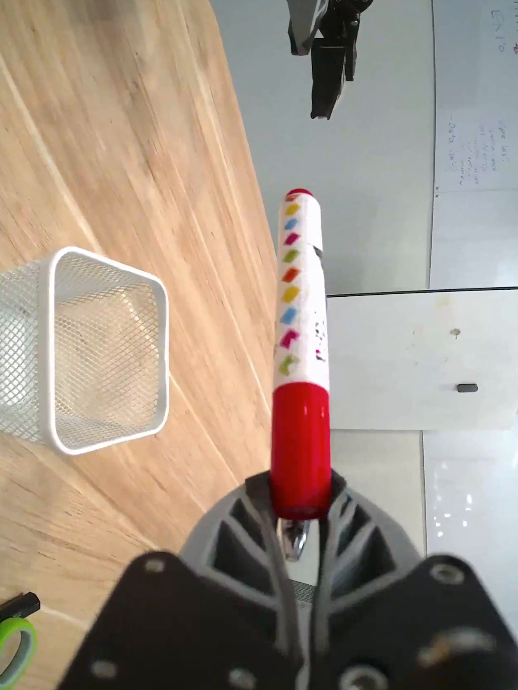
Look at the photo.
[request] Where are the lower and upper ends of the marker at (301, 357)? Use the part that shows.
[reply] (303, 521) and (299, 188)
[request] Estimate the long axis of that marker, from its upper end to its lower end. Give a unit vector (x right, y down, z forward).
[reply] [-0.05, 0.79, -0.61]
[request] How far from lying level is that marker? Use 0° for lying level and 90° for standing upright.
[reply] 7 degrees
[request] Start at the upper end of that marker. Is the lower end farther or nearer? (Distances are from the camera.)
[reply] nearer
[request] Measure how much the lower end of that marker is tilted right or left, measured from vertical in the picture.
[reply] right by 1 degree
